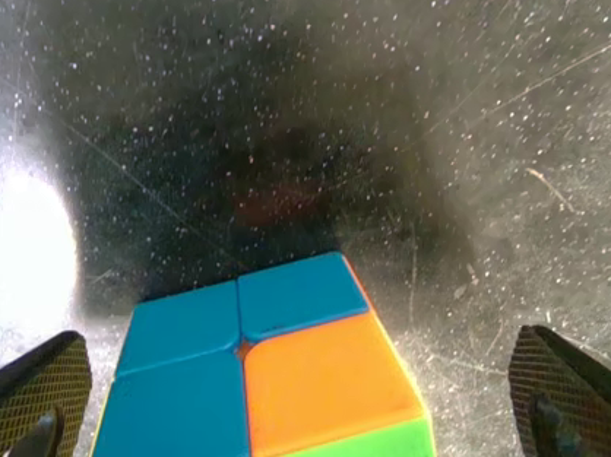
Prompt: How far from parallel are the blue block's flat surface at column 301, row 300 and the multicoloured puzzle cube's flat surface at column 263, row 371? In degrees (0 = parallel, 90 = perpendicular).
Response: 1 deg

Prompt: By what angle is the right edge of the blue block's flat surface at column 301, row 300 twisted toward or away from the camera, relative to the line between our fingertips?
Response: 15 deg toward the camera

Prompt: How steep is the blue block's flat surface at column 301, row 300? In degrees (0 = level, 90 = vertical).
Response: 90 deg

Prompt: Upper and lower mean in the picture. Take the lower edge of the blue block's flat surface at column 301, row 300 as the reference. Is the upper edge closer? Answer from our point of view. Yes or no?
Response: no

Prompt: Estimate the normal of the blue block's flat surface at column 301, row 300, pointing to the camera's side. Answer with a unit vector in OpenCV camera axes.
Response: (-0.22, -0.88, -0.42)

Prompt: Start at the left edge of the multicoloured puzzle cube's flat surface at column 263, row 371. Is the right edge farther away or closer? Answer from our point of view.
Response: closer

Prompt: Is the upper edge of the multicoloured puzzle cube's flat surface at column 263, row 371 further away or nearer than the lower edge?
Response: further away

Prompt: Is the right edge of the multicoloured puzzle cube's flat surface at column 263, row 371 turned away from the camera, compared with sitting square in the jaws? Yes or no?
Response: no

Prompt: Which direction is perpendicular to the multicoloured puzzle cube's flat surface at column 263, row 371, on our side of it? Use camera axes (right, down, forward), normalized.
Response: (-0.22, -0.87, -0.44)

